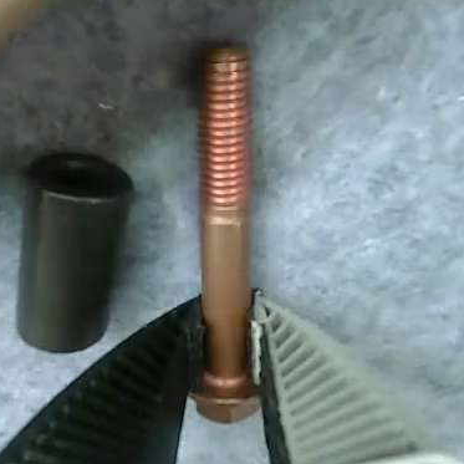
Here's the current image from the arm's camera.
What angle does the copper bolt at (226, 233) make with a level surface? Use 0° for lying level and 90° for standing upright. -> 9°.
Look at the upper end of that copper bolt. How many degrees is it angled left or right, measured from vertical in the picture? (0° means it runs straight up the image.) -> 0°.
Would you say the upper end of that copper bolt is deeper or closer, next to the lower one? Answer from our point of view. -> Closer.
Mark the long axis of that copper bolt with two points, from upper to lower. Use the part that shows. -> (224, 45) and (227, 422)
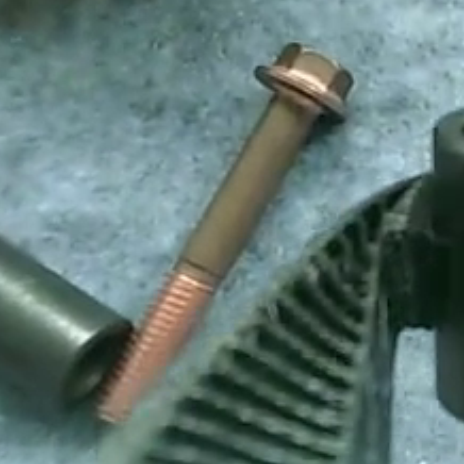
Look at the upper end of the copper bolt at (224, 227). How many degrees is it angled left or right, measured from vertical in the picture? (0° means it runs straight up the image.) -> Right by 30°.
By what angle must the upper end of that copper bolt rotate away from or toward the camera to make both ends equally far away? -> 0°.
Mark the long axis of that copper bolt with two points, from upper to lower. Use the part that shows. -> (325, 56) and (110, 423)
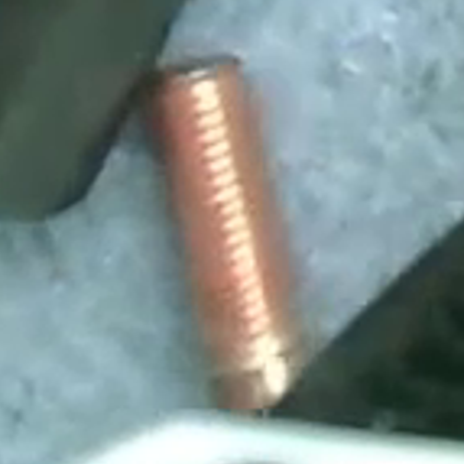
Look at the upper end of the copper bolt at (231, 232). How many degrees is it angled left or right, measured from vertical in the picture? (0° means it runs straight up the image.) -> Left by 10°.
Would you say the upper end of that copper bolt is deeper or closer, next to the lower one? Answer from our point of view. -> Closer.
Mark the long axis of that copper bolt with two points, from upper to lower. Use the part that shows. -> (200, 61) and (264, 409)
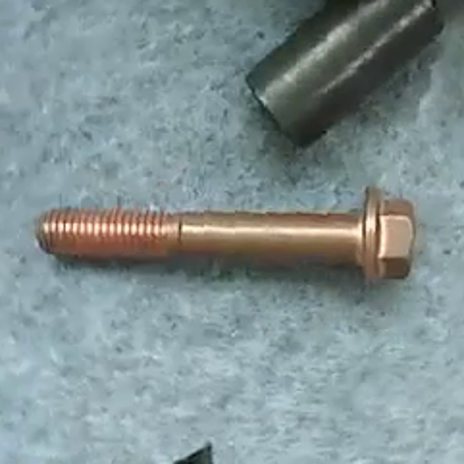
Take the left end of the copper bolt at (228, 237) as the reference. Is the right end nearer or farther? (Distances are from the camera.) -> Nearer.
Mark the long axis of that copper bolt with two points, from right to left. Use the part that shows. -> (414, 241) and (37, 232)
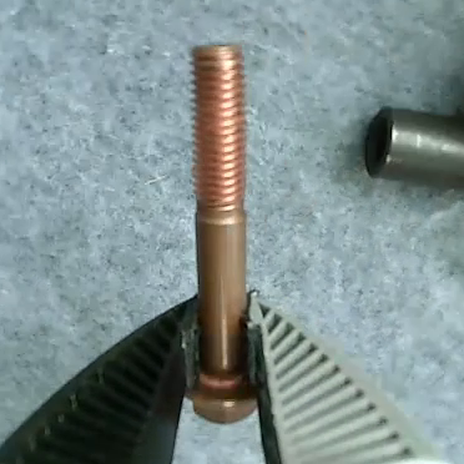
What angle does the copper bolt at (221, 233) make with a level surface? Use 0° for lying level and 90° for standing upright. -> 10°.
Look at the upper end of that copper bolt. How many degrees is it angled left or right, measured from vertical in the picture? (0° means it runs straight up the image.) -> Left by 1°.
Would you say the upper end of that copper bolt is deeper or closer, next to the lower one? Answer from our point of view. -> Closer.
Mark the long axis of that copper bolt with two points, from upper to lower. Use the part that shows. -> (218, 45) and (224, 422)
